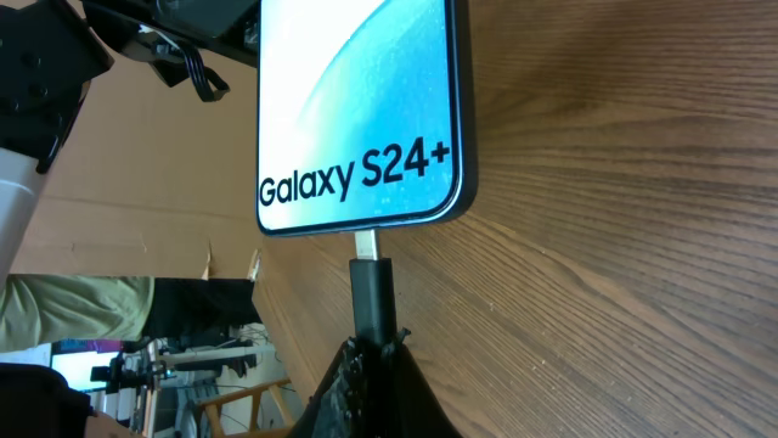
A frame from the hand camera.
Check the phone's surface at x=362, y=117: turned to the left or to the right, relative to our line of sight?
left
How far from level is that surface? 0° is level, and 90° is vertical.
16°
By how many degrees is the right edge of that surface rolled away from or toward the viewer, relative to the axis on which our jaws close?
toward by 39°
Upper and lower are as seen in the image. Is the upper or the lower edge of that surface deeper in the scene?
upper
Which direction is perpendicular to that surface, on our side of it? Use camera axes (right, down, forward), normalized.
x=-0.63, y=-0.07, z=-0.78
